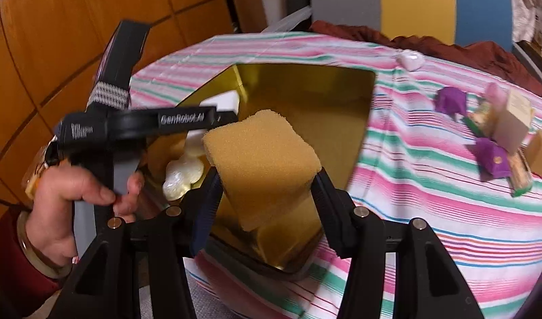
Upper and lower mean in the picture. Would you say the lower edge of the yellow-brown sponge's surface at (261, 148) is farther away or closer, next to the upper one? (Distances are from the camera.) Closer.
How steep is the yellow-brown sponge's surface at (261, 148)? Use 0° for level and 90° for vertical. 12°.
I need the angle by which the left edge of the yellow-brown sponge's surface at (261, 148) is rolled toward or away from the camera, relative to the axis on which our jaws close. 2° away from the camera.
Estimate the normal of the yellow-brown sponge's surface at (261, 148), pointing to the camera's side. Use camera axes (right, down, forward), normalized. x=-0.01, y=-0.58, z=-0.82
